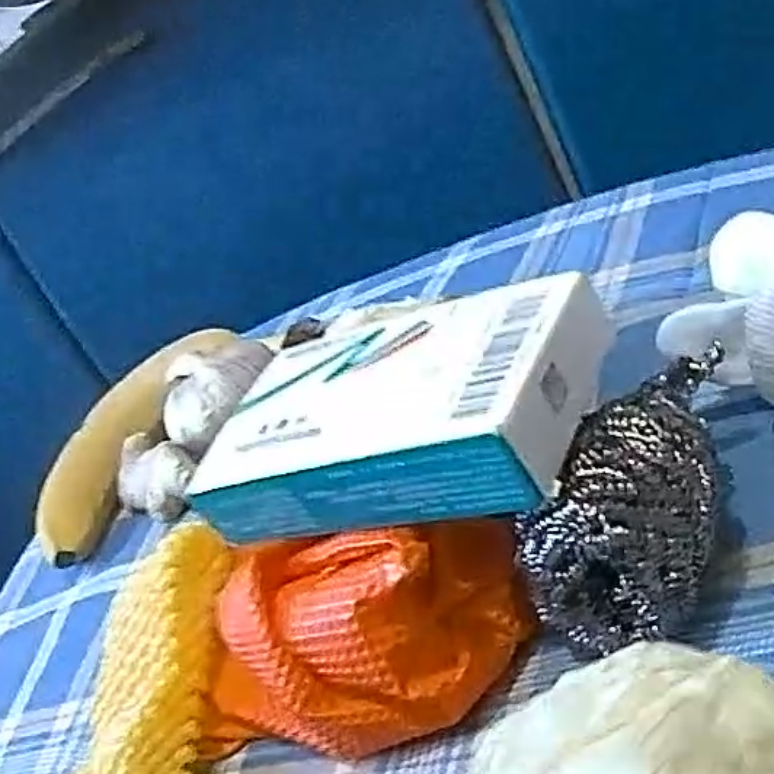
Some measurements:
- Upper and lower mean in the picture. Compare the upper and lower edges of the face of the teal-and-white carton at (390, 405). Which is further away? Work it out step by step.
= Normal (right, down, forward): x=-0.52, y=-0.73, z=-0.44
Result: upper
